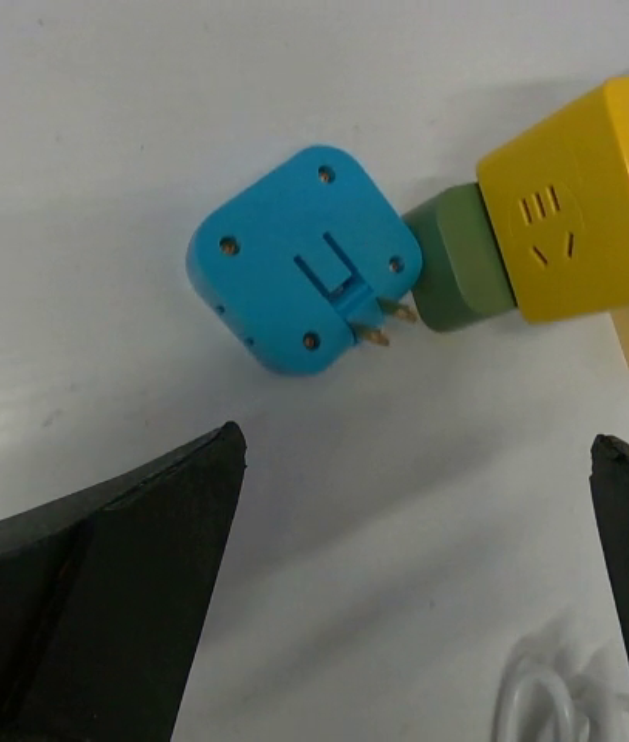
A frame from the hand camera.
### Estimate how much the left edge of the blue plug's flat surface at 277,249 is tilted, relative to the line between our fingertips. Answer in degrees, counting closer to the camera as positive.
31

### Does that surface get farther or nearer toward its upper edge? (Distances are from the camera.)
Farther

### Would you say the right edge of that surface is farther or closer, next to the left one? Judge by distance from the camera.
Farther

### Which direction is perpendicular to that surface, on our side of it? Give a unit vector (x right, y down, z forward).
x=0.32, y=-0.07, z=-0.94

